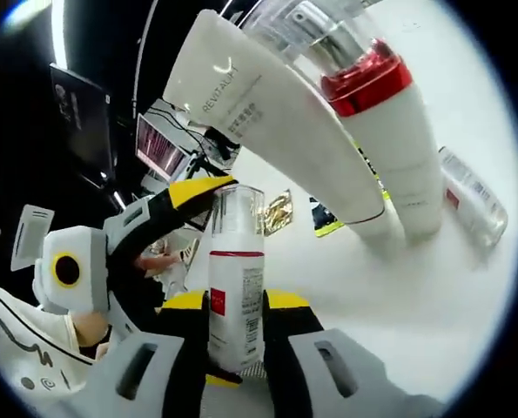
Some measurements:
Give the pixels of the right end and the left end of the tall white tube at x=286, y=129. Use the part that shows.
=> x=380, y=236 and x=168, y=52
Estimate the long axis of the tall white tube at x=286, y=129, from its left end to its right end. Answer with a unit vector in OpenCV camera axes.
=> (0.76, 0.51, 0.41)
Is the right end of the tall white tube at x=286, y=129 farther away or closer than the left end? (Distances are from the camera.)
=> farther away
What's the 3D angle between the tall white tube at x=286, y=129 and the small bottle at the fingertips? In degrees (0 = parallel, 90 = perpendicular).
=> 67 deg
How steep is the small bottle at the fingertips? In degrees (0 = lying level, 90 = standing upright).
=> 19 deg
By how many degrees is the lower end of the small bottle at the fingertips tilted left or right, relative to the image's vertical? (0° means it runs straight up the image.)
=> 1 deg left
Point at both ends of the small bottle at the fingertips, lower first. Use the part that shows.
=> x=234, y=372 and x=237, y=184
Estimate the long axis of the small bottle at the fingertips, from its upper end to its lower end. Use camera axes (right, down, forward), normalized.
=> (0.02, 0.96, -0.26)
